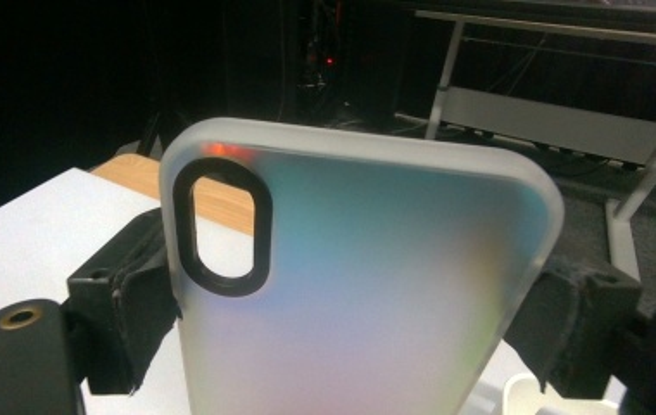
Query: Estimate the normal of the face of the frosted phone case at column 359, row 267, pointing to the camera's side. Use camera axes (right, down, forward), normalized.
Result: [0.00, 0.48, -0.88]
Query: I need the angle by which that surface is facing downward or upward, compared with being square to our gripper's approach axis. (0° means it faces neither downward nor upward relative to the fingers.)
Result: Down by 11 deg.
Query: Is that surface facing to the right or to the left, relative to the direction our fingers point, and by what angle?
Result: Left by 6 deg.
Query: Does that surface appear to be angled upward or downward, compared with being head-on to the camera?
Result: Down.
